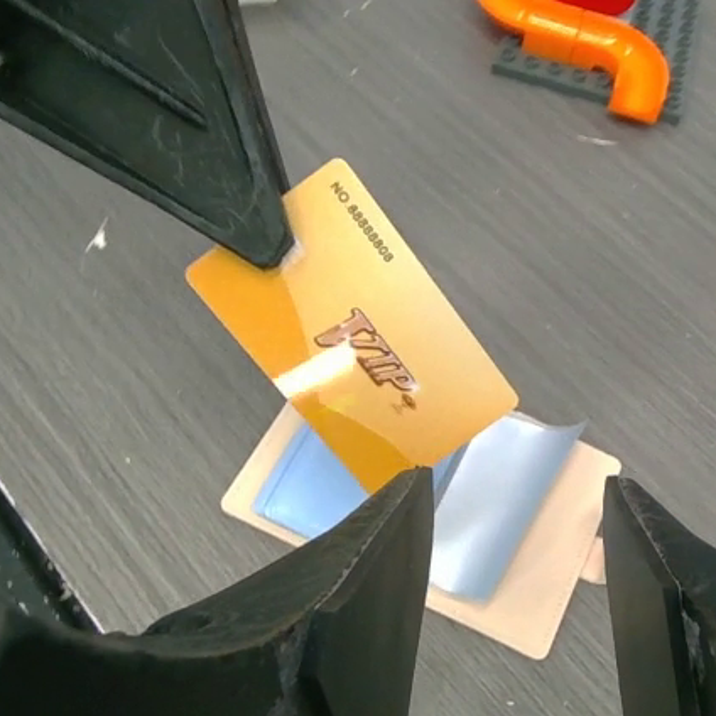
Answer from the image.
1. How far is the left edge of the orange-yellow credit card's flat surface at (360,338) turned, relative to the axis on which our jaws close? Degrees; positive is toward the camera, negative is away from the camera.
9
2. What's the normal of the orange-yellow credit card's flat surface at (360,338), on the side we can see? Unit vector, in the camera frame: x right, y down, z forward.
x=-0.06, y=0.16, z=-0.99
